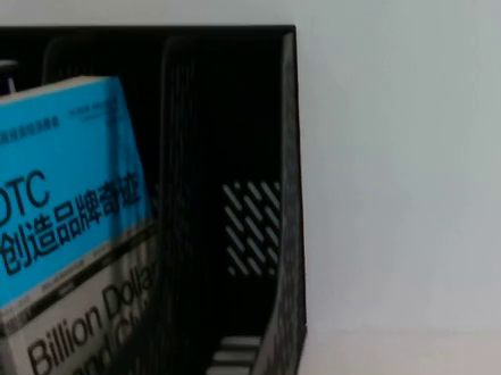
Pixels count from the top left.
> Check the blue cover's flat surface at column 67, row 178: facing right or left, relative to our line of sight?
right
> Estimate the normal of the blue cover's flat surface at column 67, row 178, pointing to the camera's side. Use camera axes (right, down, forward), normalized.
x=0.94, y=-0.06, z=-0.34
